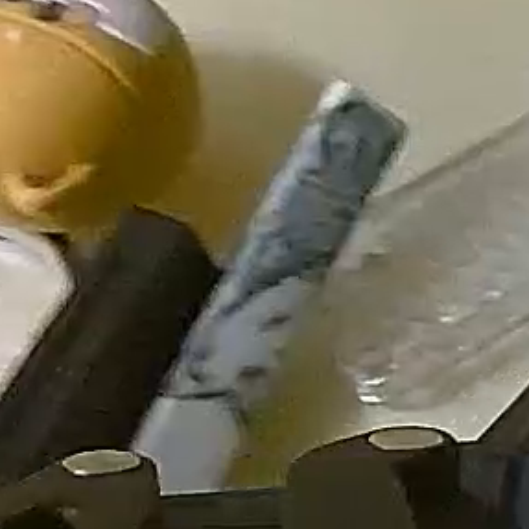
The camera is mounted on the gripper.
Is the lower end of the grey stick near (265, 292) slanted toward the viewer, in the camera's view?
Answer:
Yes.
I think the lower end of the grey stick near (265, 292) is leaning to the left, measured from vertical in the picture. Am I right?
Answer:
Yes.
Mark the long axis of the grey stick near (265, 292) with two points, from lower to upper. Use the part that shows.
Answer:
(163, 489) and (374, 98)
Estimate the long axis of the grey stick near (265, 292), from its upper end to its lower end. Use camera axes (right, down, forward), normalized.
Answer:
[-0.48, 0.84, -0.27]
